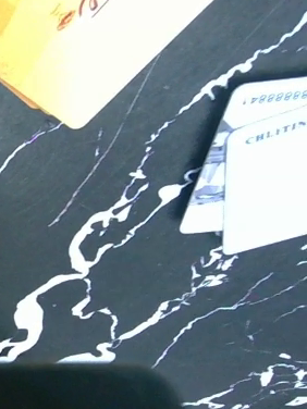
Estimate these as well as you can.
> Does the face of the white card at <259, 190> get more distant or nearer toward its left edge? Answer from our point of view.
Nearer.
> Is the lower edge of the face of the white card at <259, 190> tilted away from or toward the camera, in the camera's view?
Away.
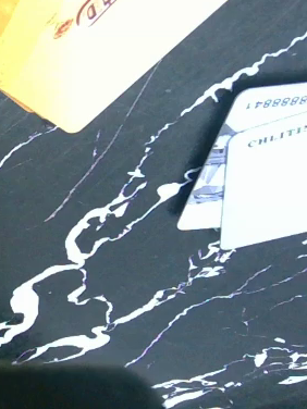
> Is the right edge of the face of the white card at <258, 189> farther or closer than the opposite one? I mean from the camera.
Farther.
